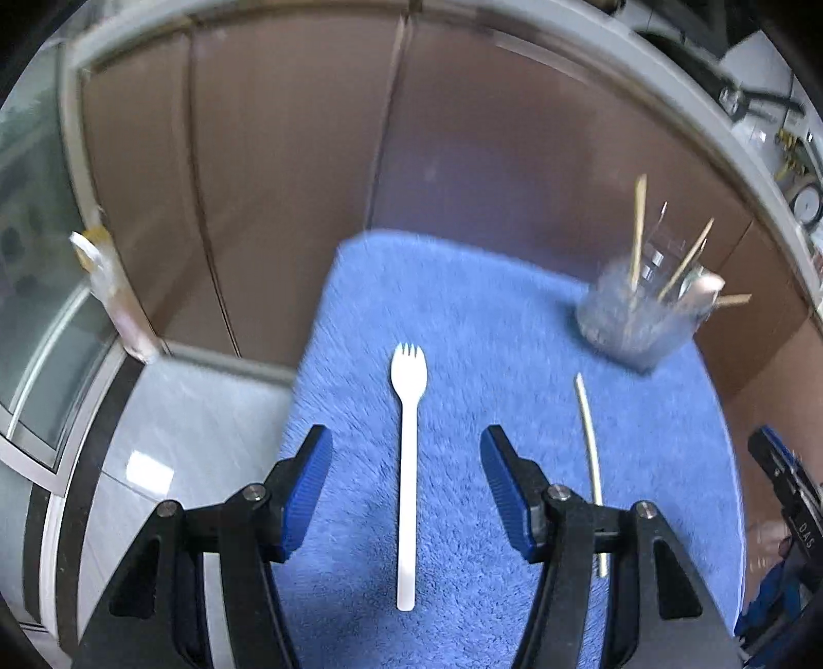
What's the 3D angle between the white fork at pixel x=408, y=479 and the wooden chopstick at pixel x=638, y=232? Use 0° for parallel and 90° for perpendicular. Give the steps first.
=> Ends: upper x=410, y=344; lower x=405, y=611
Axis, lower to upper (right, down, forward): [0.01, -0.79, 0.62]
Other ends: upper x=640, y=173; lower x=631, y=291
Other axis, lower to upper: [-0.06, -0.90, -0.43]
Result: 64 degrees
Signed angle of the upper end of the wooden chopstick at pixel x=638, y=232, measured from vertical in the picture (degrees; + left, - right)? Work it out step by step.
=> Ends: upper x=640, y=173; lower x=631, y=291
Result: -4
